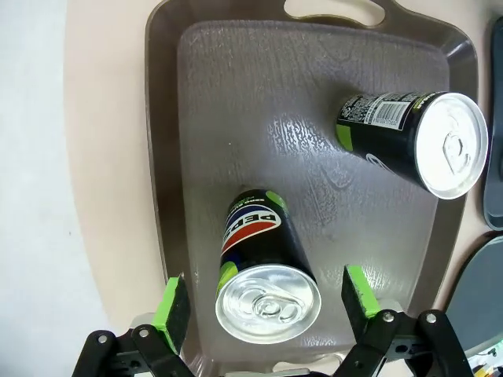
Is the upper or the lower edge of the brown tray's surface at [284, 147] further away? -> the lower edge
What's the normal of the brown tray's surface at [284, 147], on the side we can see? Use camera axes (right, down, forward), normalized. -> [0.04, 0.30, -0.95]
